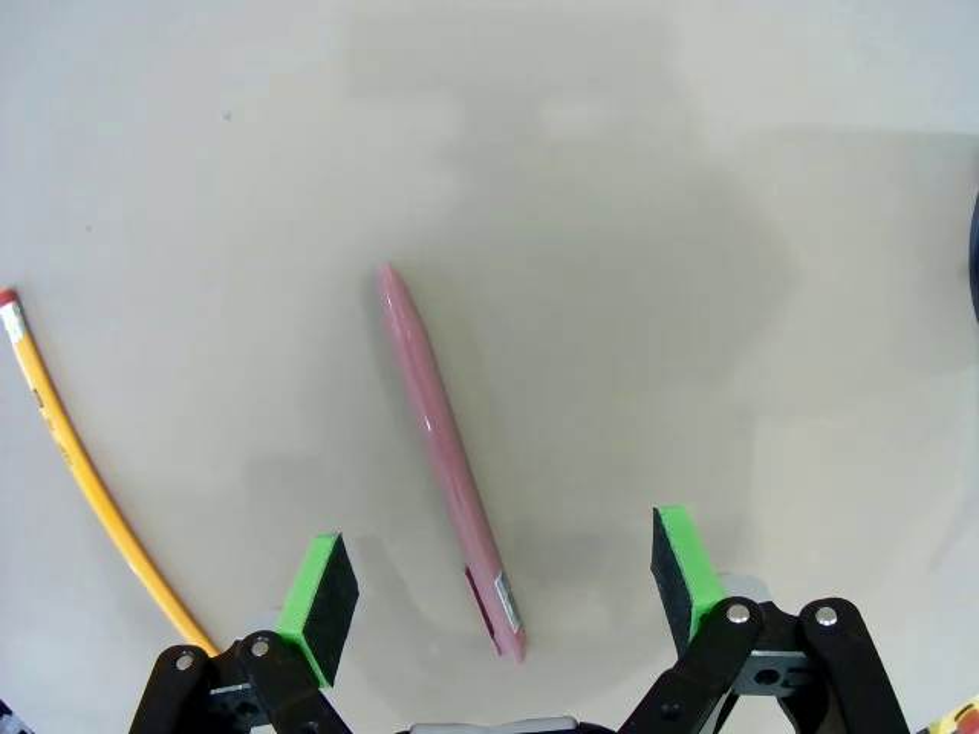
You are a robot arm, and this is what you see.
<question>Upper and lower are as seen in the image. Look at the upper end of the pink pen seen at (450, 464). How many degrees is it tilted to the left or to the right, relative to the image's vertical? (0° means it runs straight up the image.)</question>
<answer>left by 18 deg</answer>
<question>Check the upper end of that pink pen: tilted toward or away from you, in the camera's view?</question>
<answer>toward</answer>
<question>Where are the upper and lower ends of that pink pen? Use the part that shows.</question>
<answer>(388, 264) and (518, 661)</answer>
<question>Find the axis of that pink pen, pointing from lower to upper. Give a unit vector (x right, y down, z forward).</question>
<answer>x=-0.24, y=-0.91, z=-0.34</answer>
